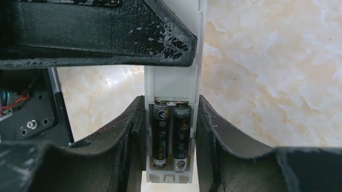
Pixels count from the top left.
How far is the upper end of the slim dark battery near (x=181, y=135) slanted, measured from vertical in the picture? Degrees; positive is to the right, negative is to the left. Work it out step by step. Ends: upper (x=183, y=102); lower (x=179, y=170)
Result: 3
